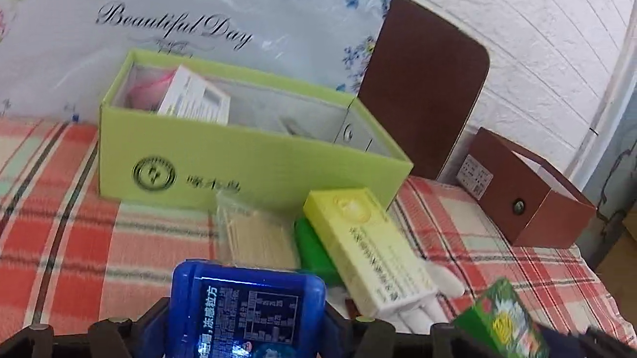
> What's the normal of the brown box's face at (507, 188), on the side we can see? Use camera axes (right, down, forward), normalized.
x=-0.87, y=-0.11, z=-0.48
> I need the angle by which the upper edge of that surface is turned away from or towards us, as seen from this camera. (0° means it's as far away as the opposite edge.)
Away by 8 deg.
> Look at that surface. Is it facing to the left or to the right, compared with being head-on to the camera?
Left.
